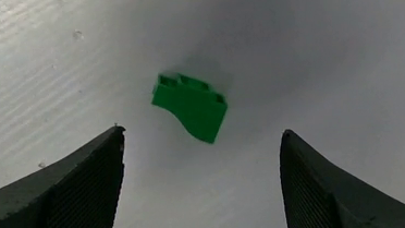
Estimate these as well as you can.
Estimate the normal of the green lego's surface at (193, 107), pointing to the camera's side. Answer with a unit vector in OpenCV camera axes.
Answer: x=0.08, y=0.34, z=-0.94
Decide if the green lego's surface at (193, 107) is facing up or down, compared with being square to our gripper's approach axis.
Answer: Up.
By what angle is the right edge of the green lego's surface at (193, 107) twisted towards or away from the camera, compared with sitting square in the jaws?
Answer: Away from the camera by 7°.
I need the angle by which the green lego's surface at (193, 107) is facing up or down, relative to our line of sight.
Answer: Down by 19°.
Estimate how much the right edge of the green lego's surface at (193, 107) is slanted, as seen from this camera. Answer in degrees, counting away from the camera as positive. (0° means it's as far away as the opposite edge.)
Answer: 3
